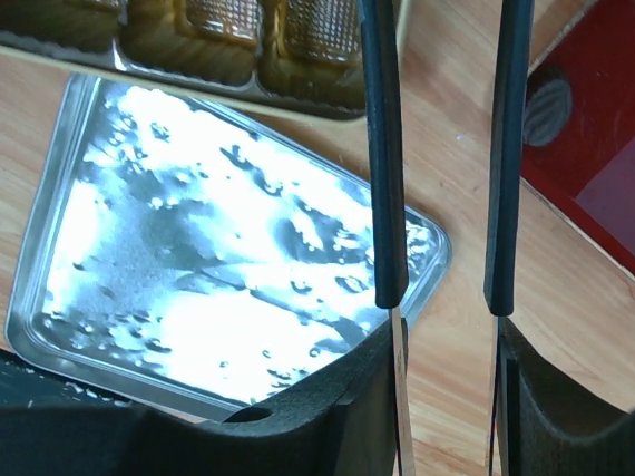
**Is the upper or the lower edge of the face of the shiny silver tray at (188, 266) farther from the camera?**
The lower edge.

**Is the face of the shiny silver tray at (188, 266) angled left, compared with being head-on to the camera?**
Yes.

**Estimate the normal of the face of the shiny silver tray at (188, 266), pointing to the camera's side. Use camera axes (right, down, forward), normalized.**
[-0.15, 0.46, -0.88]

